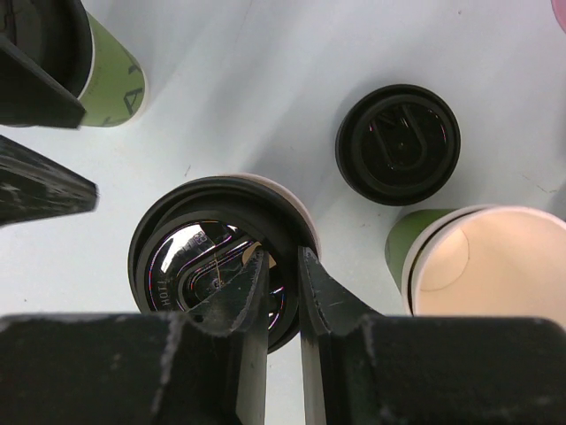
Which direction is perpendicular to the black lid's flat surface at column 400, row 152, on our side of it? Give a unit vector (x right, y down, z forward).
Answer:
[-0.07, 0.19, -0.98]
